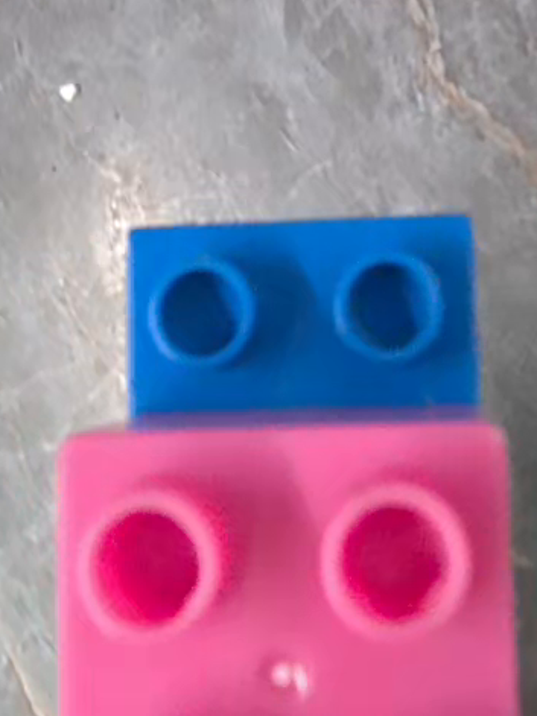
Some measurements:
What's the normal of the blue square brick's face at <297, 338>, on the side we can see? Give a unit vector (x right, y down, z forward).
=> x=-0.09, y=-0.16, z=-0.98
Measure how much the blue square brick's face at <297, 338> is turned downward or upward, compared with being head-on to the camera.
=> 10° upward
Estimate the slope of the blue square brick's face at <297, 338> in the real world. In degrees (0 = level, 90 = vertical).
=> 20°
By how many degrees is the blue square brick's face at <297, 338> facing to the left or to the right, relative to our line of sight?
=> 4° to the left
